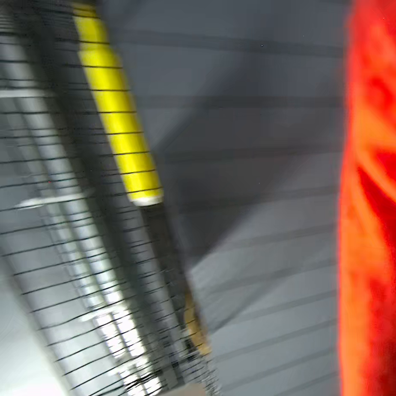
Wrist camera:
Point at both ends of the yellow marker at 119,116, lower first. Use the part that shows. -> 149,205 and 81,4
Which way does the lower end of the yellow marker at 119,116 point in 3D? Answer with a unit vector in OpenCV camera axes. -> (0.21, 0.98, 0.05)
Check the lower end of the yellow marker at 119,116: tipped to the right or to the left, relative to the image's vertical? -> Right.
